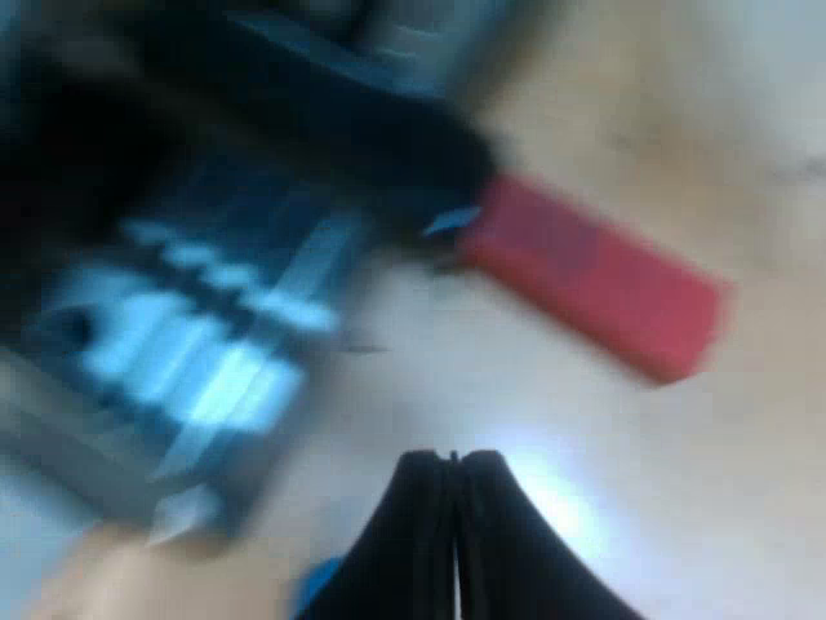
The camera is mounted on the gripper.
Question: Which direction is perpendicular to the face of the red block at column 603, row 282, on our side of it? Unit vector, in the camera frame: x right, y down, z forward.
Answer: (0.01, -0.30, -0.95)

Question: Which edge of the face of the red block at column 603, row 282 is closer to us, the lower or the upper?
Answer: Lower.

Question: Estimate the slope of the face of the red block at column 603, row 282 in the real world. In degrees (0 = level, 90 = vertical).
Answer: 1°.

